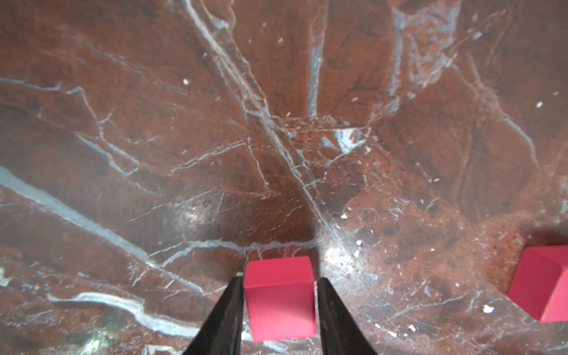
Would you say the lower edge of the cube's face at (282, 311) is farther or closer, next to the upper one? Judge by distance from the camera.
Farther
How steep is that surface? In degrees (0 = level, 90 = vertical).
3 degrees
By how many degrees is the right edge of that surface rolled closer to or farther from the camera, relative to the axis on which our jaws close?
Closer to the camera by 2 degrees
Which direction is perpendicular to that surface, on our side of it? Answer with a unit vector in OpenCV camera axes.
[-0.01, 0.26, -0.97]
